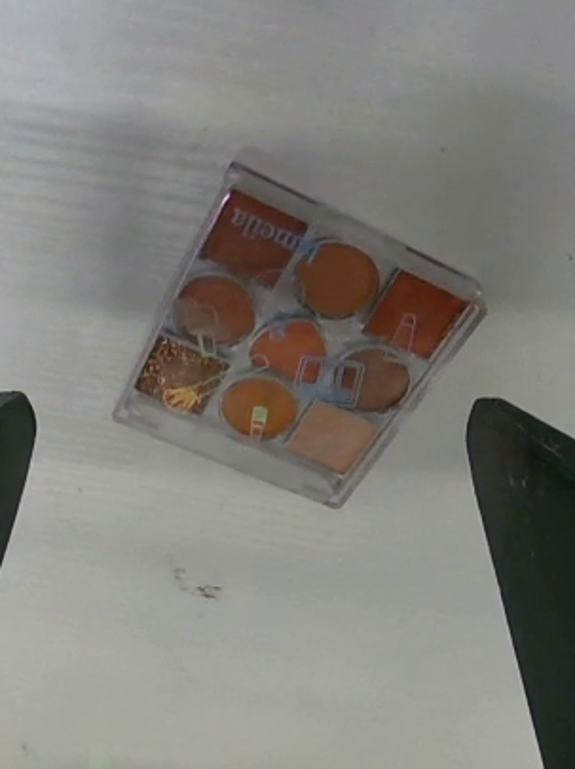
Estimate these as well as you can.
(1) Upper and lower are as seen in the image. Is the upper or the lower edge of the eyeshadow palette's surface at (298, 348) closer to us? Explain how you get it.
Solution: Normal (right, down, forward): x=-0.02, y=0.57, z=-0.82
Result: Upper.
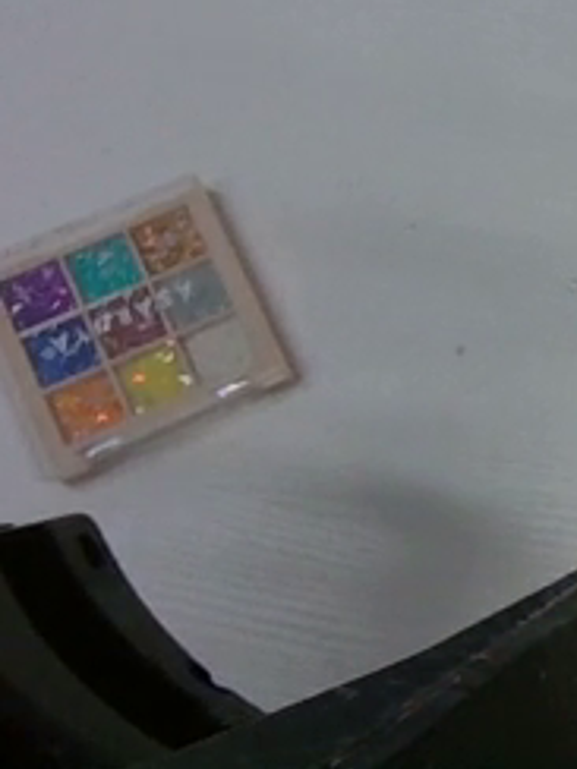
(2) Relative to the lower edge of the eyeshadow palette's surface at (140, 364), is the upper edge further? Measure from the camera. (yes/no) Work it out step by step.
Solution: Normal (right, down, forward): x=-0.37, y=-0.25, z=-0.89
Result: Yes.
